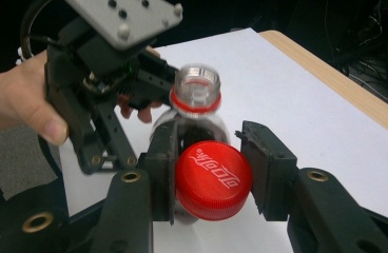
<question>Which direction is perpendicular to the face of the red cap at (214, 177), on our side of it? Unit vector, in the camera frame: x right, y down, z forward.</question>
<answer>(0.11, -0.64, -0.76)</answer>
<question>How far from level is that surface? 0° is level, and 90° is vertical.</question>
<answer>4 deg</answer>
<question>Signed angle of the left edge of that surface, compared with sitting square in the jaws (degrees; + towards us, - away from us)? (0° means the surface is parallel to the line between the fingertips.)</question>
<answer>5</answer>
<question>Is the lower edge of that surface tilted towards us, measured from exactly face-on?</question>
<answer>yep</answer>
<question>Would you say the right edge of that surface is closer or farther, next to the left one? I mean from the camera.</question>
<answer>farther</answer>
